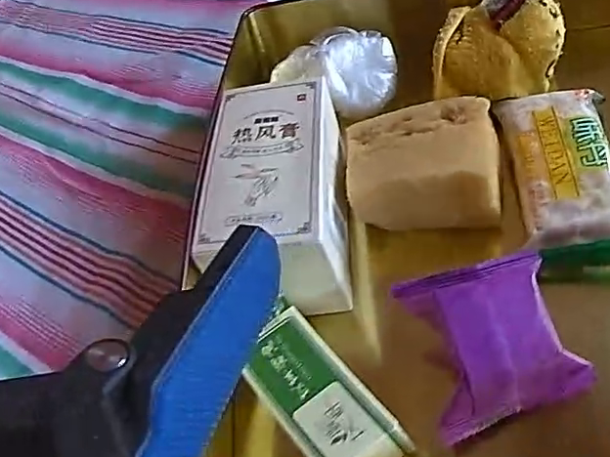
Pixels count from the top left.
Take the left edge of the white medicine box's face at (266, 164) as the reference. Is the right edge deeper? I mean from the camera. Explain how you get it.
Normal (right, down, forward): [-0.24, -0.61, -0.76]
Result: no

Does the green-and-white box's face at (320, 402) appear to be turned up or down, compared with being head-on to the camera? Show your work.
Normal (right, down, forward): [-0.27, -0.57, -0.77]
Result: up

